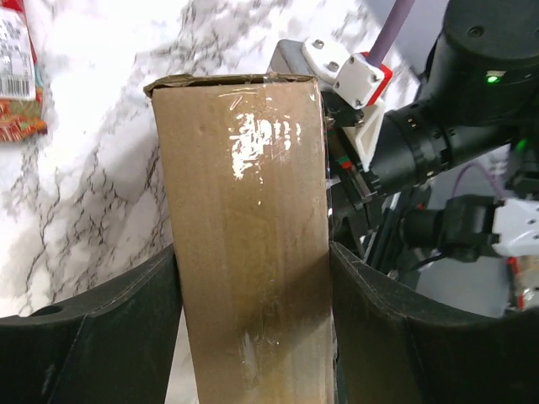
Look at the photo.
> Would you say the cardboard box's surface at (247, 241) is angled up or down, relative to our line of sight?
Down
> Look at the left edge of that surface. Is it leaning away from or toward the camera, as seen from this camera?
Toward
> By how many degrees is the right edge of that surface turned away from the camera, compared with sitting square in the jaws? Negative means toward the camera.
12
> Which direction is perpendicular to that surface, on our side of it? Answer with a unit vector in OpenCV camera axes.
(0.20, 0.21, -0.96)
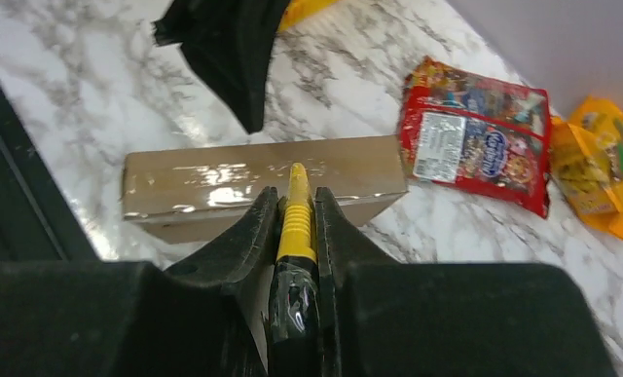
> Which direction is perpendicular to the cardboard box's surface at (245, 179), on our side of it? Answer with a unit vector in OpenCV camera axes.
(0.12, -0.27, -0.96)
